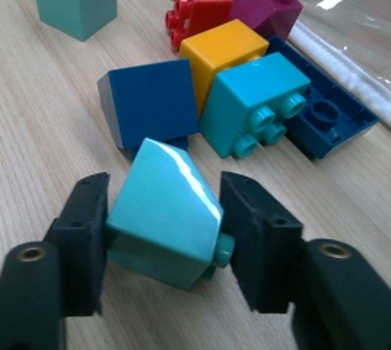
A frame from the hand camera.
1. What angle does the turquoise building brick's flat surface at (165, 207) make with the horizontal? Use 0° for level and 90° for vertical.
0 deg.
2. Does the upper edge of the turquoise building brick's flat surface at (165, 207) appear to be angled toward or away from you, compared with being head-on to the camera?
Away from me.
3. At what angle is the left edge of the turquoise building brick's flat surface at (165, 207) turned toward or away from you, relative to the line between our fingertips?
3 deg toward me.
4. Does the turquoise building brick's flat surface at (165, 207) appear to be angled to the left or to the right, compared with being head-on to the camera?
To the right.
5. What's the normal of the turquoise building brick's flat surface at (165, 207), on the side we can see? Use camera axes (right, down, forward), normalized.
x=0.22, y=-0.51, z=-0.83
